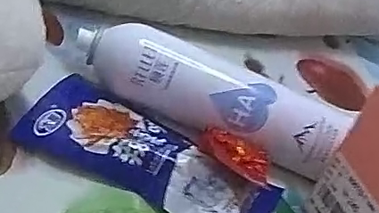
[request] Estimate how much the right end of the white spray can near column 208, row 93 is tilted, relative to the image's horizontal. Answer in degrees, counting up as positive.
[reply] -22
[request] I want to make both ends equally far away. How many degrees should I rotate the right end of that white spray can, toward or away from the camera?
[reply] Turn it toward the camera by 7 degrees.
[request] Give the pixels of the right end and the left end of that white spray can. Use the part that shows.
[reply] column 343, row 149 and column 73, row 38
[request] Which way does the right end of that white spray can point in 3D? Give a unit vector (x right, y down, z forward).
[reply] (0.92, 0.38, 0.09)
